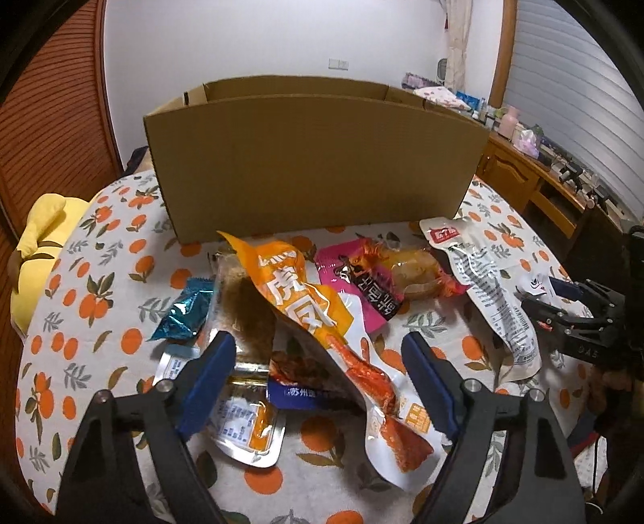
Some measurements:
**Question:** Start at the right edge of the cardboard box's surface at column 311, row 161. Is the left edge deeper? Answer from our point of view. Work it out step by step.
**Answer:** Normal (right, down, forward): x=0.25, y=0.75, z=-0.61
Result: No.

